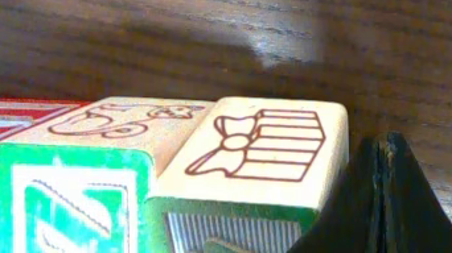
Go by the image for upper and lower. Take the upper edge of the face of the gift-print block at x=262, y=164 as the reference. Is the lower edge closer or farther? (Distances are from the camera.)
closer
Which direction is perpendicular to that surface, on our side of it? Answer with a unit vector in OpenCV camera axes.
(-0.09, -0.85, -0.51)
